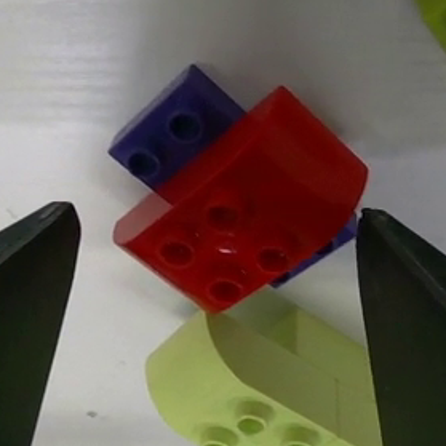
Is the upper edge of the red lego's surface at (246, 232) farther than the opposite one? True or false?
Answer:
false
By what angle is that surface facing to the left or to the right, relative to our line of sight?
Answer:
7° to the left
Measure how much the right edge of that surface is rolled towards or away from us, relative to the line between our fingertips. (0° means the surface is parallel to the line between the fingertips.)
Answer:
6° towards us
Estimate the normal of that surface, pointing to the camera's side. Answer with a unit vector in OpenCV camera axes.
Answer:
(-0.13, 0.55, -0.83)
